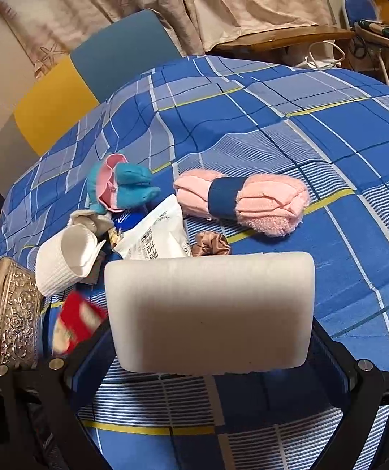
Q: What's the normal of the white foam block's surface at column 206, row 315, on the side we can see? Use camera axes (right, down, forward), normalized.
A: [-0.13, -0.04, -0.99]
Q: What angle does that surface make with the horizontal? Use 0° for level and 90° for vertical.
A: 35 degrees
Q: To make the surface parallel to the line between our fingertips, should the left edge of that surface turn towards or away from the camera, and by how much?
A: turn it towards the camera by 4 degrees
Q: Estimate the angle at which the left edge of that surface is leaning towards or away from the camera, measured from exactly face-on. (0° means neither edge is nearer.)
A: away from the camera by 5 degrees
